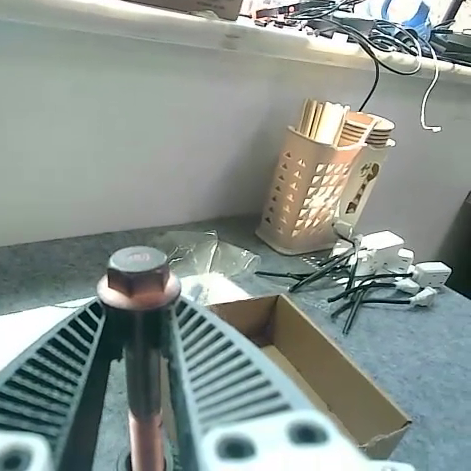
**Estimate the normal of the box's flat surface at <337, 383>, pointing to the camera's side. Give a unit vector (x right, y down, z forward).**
x=-0.79, y=0.03, z=-0.61

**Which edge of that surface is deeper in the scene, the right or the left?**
The left edge.

